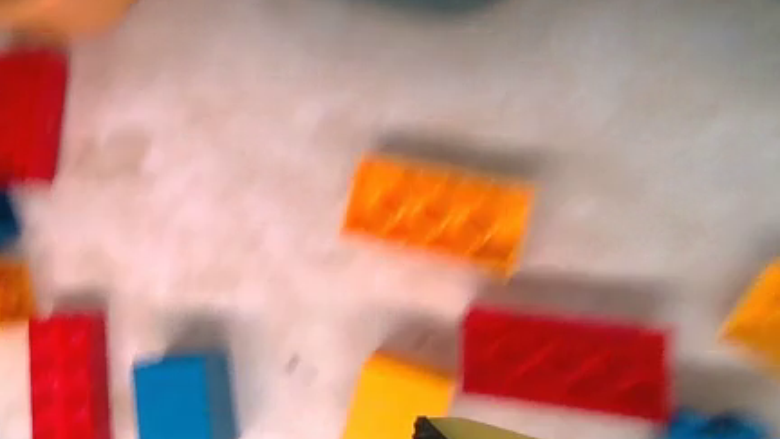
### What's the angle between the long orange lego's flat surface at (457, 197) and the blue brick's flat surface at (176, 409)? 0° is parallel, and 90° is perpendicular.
6 degrees

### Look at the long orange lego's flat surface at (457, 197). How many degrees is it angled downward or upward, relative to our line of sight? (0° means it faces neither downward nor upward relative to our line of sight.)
0 degrees

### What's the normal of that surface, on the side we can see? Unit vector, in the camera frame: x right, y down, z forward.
x=-0.17, y=0.03, z=-0.98

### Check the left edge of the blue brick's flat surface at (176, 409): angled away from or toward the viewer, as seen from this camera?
Away

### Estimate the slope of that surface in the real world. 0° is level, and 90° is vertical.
0 degrees

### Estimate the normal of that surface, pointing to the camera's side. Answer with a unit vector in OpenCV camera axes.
x=-0.14, y=-0.07, z=-0.99

